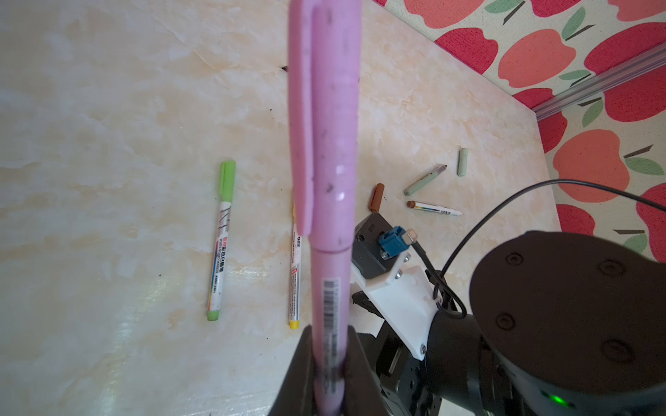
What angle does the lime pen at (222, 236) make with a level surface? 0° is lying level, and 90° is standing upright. 0°
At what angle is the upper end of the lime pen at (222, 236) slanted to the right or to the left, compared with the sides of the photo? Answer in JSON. {"direction": "right", "degrees": 6}
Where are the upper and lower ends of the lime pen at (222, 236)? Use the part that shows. (229, 160) and (213, 320)
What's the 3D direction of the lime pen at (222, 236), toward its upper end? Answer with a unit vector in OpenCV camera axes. (-0.02, -0.97, 0.24)
